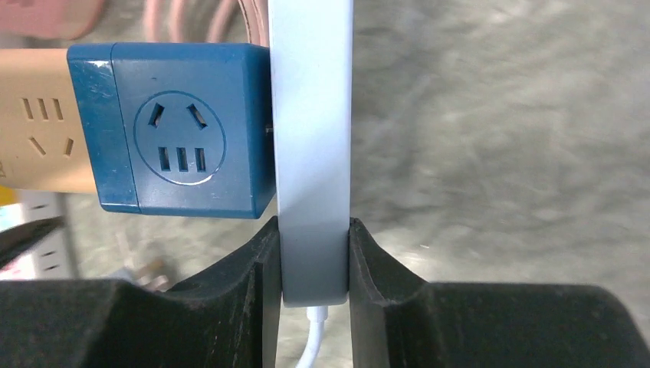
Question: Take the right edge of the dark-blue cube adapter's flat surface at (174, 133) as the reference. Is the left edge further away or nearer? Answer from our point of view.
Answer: Further away

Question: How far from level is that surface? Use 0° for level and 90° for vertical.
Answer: 20 deg

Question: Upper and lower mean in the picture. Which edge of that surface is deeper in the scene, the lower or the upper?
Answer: Lower

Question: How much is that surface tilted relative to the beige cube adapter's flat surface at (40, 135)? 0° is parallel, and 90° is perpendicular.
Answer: 3 deg

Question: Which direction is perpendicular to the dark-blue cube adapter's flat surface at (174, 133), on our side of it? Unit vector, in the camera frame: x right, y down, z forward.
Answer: x=-0.10, y=0.31, z=-0.95

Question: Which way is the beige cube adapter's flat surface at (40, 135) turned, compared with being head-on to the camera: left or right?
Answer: Left

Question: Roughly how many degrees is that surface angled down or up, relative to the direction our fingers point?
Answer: 33 deg up

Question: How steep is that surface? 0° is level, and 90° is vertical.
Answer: 17 deg

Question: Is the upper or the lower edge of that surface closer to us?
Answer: Upper

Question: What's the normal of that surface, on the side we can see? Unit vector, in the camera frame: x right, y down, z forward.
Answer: x=-0.15, y=0.29, z=-0.94

